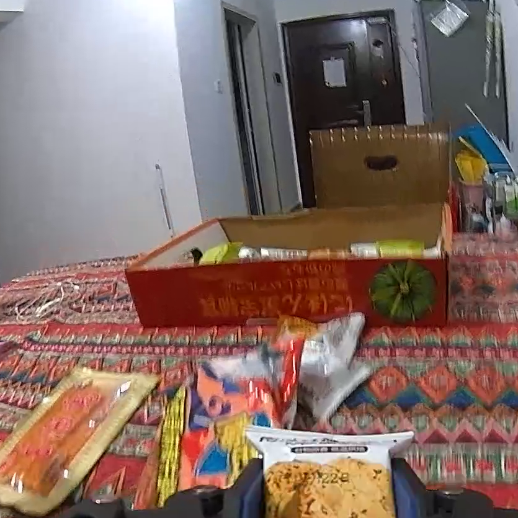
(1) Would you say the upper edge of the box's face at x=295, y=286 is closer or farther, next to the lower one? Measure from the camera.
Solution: Closer
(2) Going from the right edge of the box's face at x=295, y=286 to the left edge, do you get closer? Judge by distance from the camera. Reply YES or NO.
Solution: NO
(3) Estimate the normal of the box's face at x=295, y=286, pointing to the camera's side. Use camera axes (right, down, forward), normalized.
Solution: [-0.34, 0.36, -0.87]
